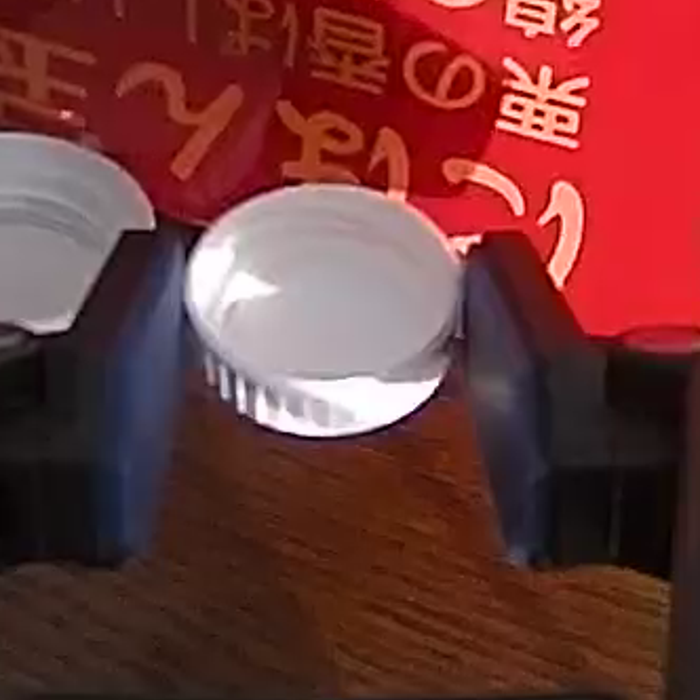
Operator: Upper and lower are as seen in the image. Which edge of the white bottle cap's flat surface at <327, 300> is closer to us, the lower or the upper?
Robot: lower
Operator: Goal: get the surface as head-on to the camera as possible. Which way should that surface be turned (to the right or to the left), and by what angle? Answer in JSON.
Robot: {"turn": "right", "degrees": 5}
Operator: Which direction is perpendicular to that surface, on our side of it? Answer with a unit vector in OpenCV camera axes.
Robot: [-0.06, -0.60, -0.80]
